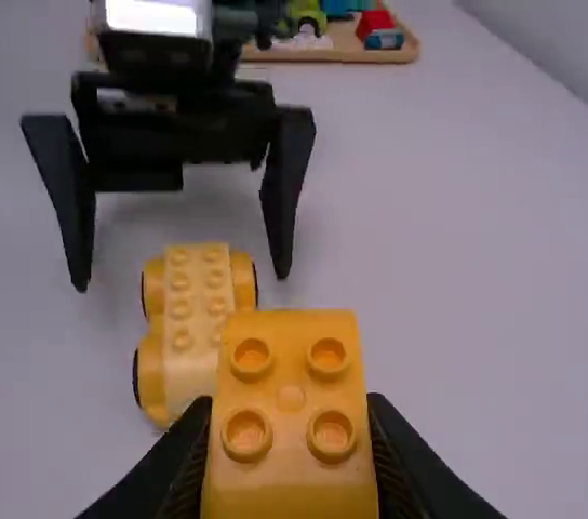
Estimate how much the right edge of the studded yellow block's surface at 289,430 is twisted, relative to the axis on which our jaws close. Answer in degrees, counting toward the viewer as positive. -2
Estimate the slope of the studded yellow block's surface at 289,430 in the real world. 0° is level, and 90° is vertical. 5 degrees
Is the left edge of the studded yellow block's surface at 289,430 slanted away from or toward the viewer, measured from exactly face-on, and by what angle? Toward by 1 degree
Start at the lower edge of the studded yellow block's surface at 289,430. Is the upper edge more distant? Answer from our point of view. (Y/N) Y
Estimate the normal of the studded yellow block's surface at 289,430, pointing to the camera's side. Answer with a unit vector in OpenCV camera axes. [0.03, -0.63, -0.78]
